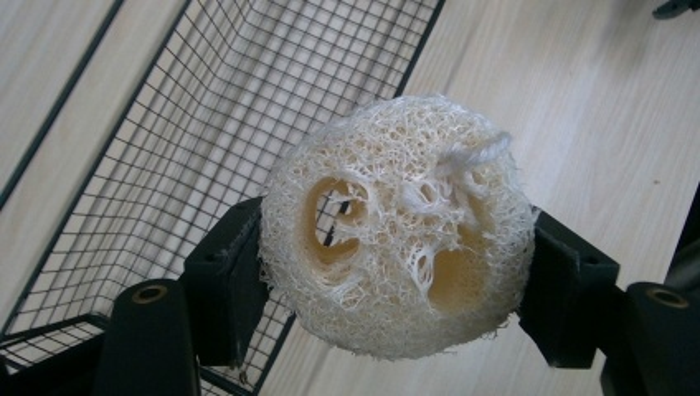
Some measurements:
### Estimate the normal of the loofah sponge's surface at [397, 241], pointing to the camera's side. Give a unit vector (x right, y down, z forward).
x=-0.08, y=0.17, z=-0.98

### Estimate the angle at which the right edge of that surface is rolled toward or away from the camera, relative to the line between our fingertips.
5° toward

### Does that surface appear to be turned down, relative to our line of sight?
Yep

